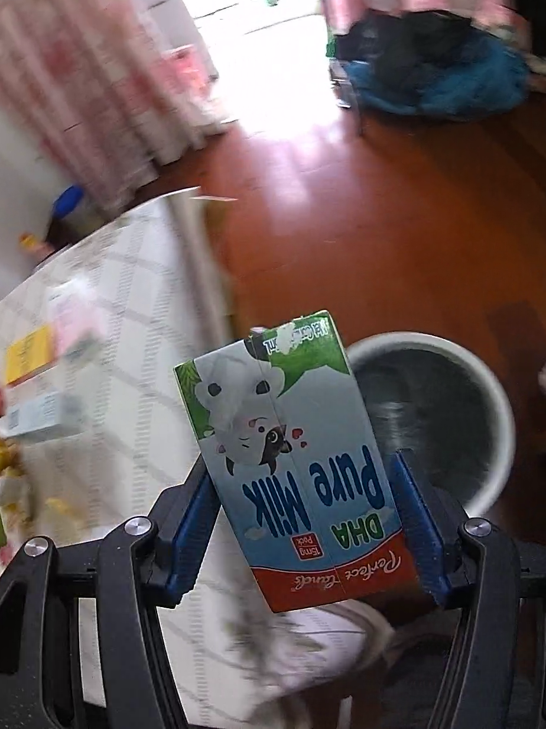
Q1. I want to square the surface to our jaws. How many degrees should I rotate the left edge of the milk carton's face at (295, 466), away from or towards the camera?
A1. turn it towards the camera by 4°

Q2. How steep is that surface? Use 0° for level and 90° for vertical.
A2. 22°

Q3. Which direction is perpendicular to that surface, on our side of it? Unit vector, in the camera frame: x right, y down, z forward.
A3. x=-0.16, y=0.01, z=-0.99

